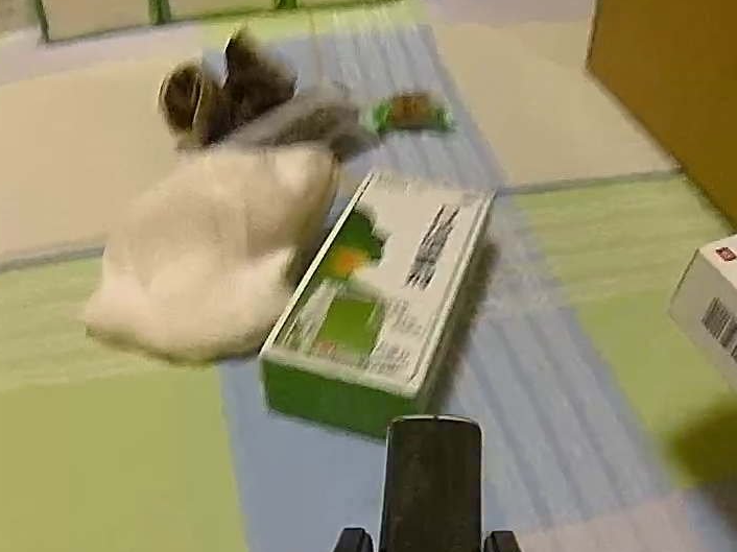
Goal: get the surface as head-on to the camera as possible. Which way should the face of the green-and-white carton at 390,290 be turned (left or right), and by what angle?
Turn it 2 degrees left.
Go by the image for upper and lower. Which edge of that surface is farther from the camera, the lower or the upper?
The upper edge.
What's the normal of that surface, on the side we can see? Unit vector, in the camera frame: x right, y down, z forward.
(0.00, -0.74, -0.67)
